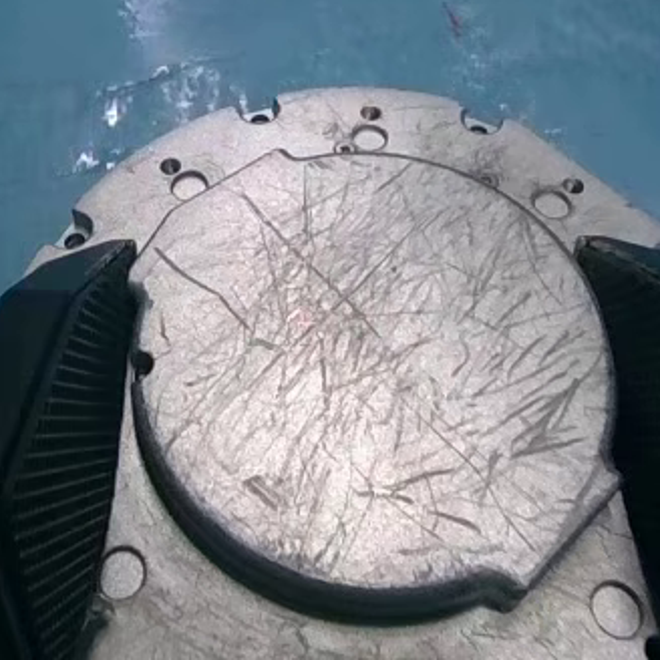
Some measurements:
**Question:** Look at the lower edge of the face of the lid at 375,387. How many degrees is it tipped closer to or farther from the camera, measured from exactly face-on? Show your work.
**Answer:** Normal (right, down, forward): (0.00, -0.49, -0.87)
Result: closer by 25 degrees

